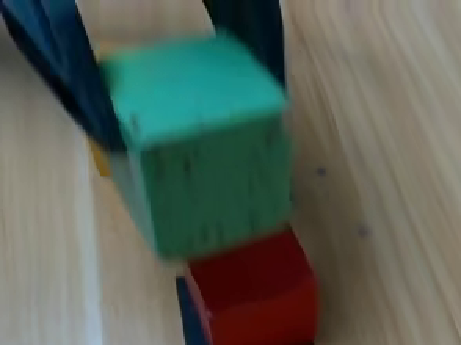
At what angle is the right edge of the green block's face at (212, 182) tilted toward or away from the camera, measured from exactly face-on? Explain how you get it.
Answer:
Normal (right, down, forward): (0.34, 0.49, -0.80)
Result: Away from the camera by 21°.
